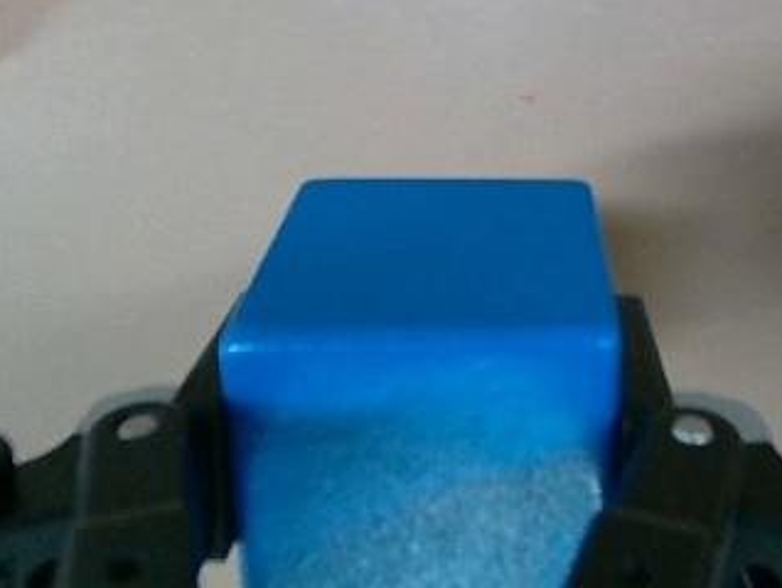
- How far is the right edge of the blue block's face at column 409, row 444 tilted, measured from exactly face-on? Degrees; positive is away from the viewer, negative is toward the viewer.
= -6
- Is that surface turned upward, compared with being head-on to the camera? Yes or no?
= No
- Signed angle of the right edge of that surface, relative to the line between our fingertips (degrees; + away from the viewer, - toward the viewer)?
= 0
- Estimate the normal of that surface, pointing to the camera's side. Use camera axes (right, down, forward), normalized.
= (-0.11, 0.38, -0.92)
